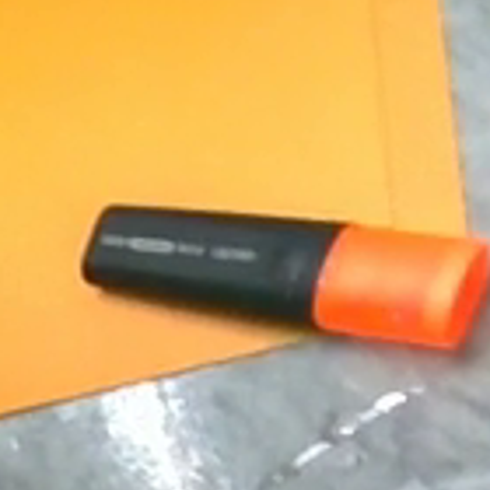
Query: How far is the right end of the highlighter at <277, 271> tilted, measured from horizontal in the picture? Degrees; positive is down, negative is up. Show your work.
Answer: Ends: right <484, 302>; left <87, 244>
Result: 8
